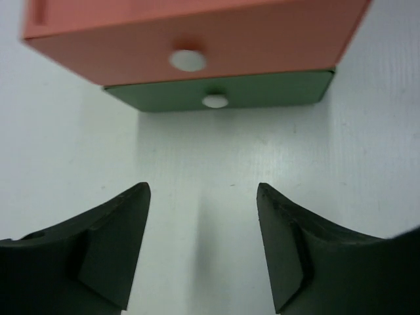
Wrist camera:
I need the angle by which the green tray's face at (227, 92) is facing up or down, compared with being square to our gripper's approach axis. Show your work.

Normal (right, down, forward): [-0.03, 0.99, -0.13]
Fingers: [0.00, -0.77, 0.64]
Result: Down by 33 degrees.

